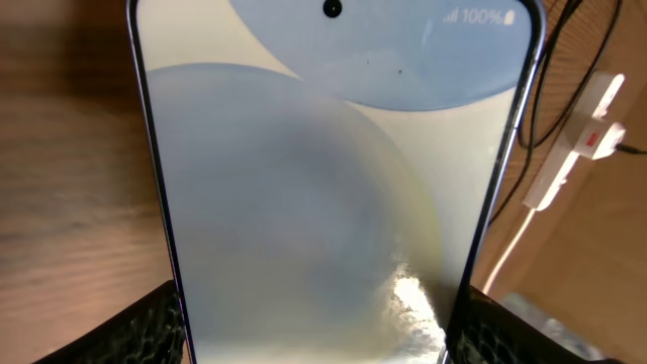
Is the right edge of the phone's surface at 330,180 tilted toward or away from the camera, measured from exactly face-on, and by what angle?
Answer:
2 degrees toward
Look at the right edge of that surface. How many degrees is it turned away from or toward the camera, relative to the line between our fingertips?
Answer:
3 degrees toward
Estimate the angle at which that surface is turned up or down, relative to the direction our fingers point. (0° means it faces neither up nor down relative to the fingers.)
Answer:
3 degrees up
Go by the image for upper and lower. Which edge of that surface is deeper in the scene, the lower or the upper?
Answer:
lower
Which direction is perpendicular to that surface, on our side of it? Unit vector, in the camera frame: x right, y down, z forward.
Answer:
[-0.05, 0.38, -0.92]
